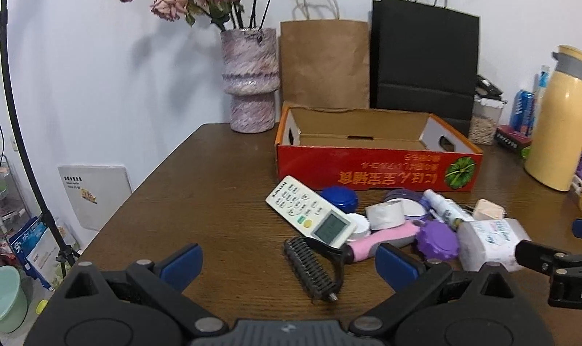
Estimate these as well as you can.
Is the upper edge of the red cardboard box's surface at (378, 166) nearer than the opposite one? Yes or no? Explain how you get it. Normal (right, down, forward): [-0.05, 0.50, -0.87]
Result: yes
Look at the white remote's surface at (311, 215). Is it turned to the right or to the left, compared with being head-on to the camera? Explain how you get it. Normal (right, down, forward): [-0.45, -0.54, -0.71]
Result: left
